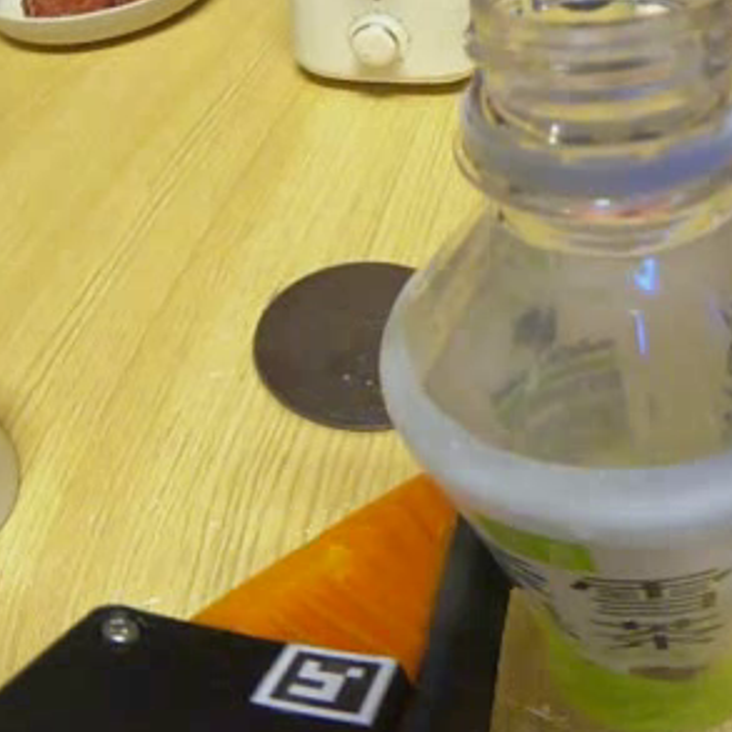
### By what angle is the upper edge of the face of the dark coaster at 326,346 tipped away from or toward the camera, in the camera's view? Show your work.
Normal (right, down, forward): [-0.11, -0.56, -0.82]
Result: Away from the camera by 36 degrees.

